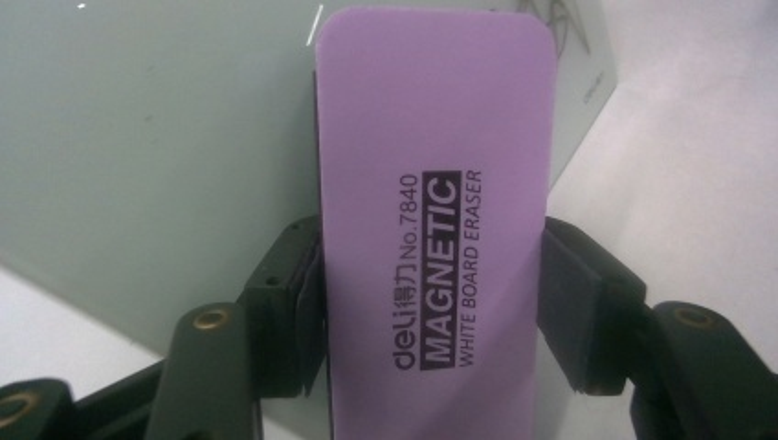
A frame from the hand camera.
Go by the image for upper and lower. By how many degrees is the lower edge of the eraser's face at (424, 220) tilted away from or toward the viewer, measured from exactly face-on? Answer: Away by 6°
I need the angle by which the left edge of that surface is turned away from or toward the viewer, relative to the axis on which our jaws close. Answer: Toward by 7°
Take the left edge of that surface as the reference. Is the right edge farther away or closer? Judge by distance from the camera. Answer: Farther away
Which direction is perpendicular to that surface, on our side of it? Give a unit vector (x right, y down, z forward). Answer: (0.13, 0.11, -0.99)
